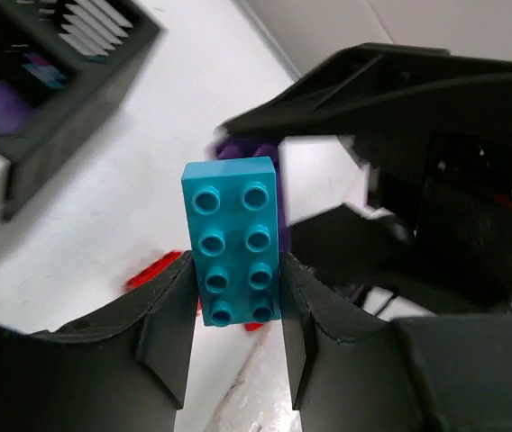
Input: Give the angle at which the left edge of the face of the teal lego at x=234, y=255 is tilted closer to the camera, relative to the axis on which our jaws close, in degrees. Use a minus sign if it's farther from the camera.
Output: 2
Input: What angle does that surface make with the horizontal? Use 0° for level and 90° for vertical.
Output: 54°.
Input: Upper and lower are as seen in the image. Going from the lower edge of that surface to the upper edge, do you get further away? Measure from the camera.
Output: No.
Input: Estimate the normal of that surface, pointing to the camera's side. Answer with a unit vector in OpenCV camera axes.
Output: x=0.05, y=0.39, z=-0.92
